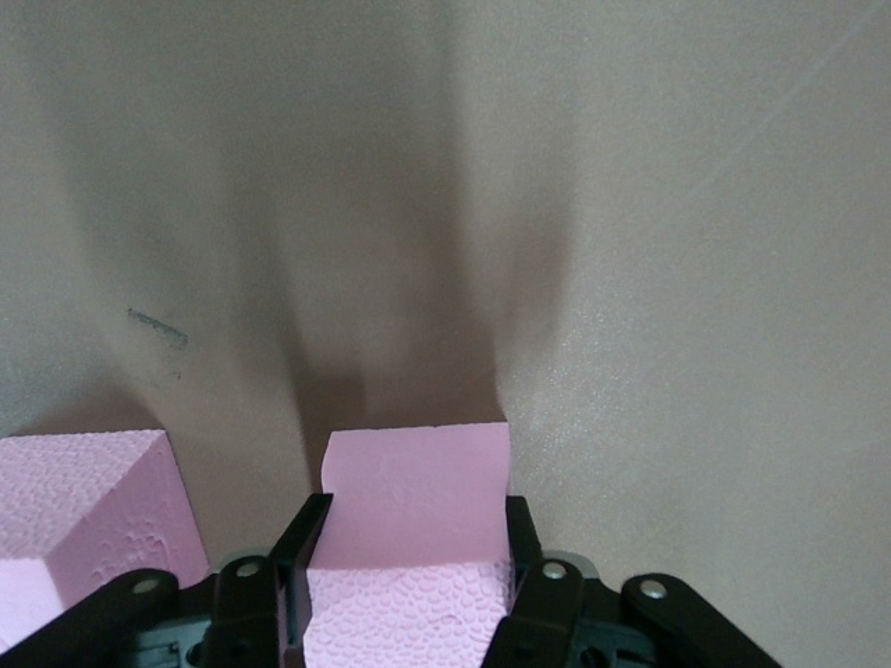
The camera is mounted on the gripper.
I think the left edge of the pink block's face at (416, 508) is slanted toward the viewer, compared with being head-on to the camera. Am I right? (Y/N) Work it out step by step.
Normal (right, down, forward): (-0.10, -0.90, -0.43)
Result: N
